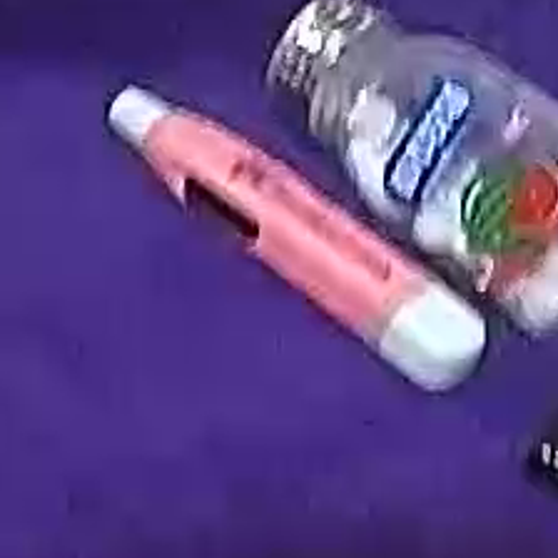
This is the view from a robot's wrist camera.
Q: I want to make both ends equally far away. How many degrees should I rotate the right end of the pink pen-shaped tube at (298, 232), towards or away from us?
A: Turn it 22° away from us
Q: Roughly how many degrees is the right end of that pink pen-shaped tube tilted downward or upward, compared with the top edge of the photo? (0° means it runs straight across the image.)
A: 37° downward
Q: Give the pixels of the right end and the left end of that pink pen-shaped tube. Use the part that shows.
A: (475, 372) and (115, 98)
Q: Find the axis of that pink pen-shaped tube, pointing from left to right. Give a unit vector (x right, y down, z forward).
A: (0.74, 0.57, -0.36)
